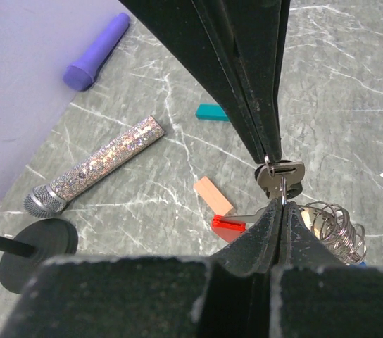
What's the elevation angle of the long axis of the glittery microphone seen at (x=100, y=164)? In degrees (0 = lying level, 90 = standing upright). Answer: 3°
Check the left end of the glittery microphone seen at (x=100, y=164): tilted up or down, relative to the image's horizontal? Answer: Down
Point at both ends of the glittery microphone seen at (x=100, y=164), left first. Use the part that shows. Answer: (x=29, y=213) and (x=158, y=124)
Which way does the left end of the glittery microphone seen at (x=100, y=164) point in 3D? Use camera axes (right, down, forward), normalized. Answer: (-0.78, 0.63, -0.04)
